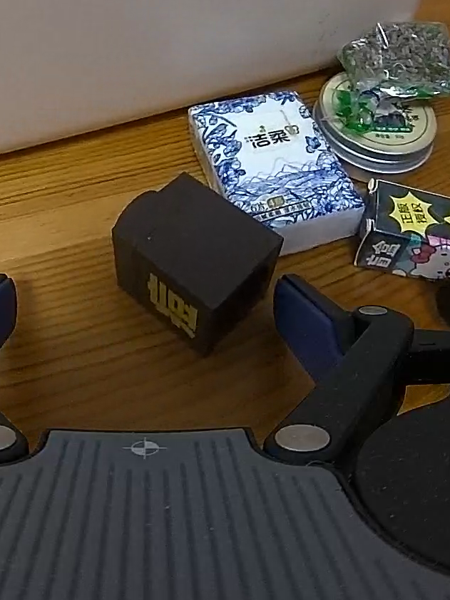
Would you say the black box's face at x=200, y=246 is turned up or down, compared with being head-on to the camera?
Up.
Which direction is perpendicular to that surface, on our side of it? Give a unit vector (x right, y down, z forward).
x=0.12, y=-0.48, z=-0.87
